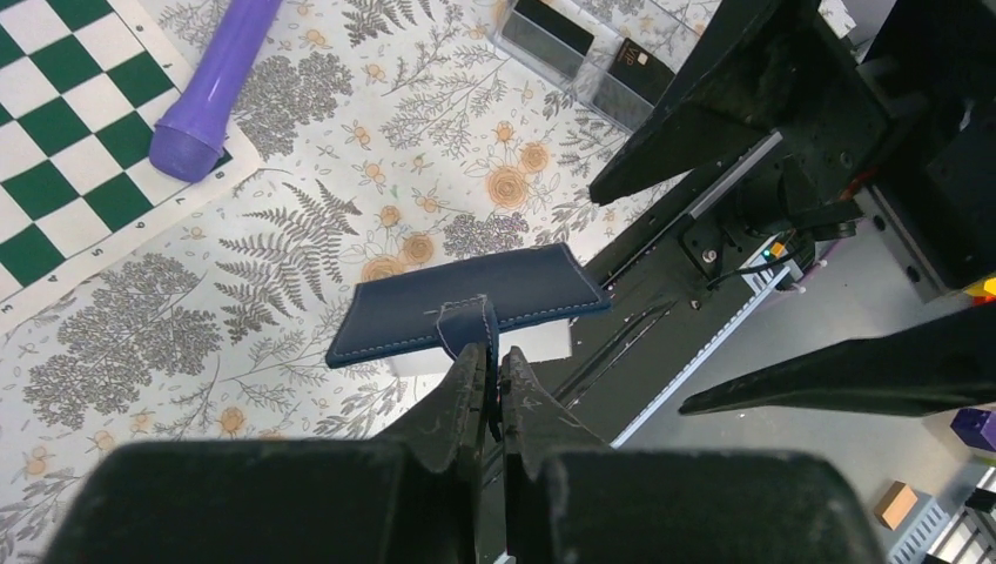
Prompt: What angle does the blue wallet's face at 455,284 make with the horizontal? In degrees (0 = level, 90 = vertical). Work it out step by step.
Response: Normal (right, down, forward): (-0.18, -0.90, -0.39)
Up: (0.24, -0.06, -0.97)
Result: 67°

